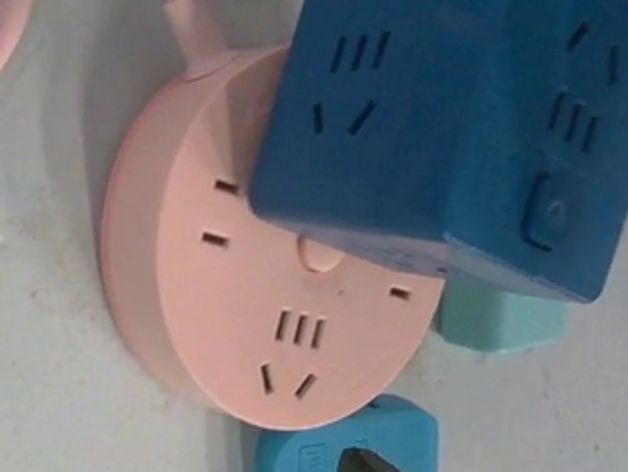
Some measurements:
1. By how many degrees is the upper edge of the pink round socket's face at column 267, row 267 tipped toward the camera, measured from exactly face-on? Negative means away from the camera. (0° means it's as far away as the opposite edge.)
8
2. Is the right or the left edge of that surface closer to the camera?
left
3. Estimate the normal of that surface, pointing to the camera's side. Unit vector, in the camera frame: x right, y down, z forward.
(0.64, 0.09, -0.76)
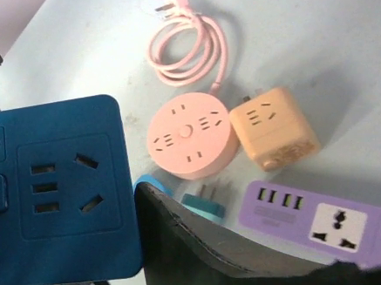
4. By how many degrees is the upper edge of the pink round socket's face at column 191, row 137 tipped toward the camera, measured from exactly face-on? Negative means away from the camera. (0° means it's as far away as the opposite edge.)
-22
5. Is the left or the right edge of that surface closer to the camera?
right
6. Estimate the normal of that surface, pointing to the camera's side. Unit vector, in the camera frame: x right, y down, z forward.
(-0.40, -0.34, -0.85)
